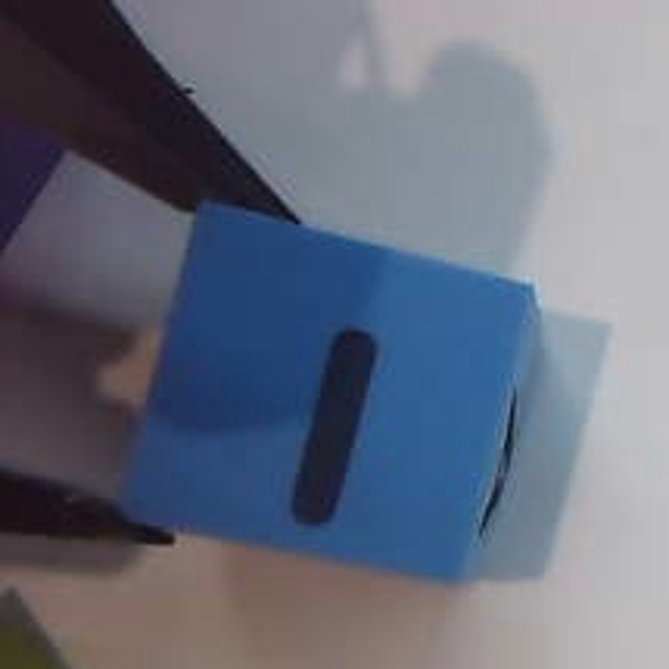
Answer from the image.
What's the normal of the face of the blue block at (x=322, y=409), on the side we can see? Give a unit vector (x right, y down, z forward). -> [-0.15, -0.19, -0.97]
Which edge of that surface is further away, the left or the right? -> The left edge.
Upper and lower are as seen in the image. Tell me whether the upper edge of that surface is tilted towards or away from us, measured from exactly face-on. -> Away from us.
